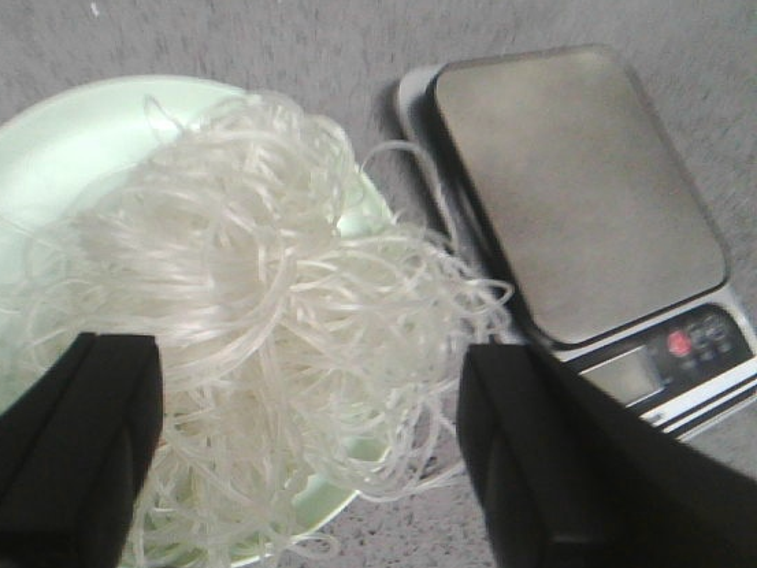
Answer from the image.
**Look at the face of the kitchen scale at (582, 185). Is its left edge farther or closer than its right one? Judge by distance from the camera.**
Closer.

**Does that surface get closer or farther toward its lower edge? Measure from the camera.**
Closer.

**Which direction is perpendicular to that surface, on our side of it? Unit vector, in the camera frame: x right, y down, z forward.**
x=0.45, y=-0.29, z=-0.84

